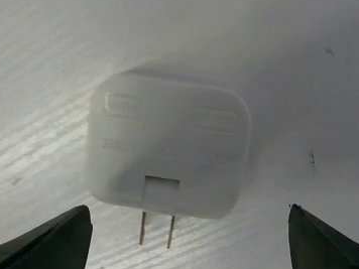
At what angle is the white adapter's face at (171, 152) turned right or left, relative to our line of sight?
7° left
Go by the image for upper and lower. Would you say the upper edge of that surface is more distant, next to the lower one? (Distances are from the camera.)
no
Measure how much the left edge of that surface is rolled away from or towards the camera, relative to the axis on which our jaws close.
2° away
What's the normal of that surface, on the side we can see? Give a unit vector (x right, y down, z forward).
x=-0.09, y=0.18, z=-0.98
